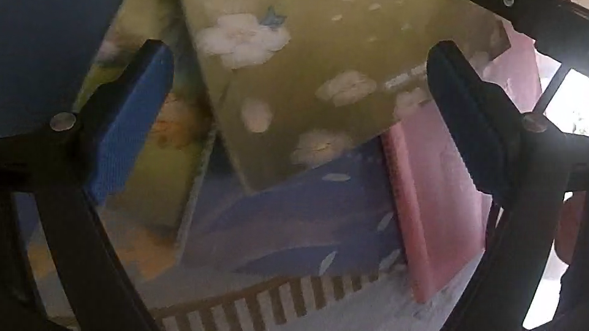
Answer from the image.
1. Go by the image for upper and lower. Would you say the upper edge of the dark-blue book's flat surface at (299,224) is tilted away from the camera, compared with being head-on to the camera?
no
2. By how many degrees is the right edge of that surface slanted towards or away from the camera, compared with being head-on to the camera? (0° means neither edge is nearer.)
34° away from the camera
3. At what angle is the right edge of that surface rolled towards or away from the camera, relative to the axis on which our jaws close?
31° away from the camera
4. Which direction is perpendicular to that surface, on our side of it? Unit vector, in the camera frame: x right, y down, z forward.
(0.52, 0.19, -0.83)
